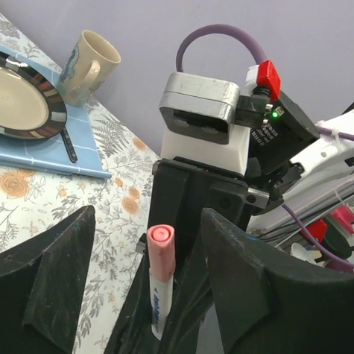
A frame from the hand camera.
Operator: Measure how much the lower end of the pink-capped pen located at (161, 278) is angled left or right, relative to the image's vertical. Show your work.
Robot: Ends: lower (160, 339); upper (162, 224)
Result: Left by 1 degree.
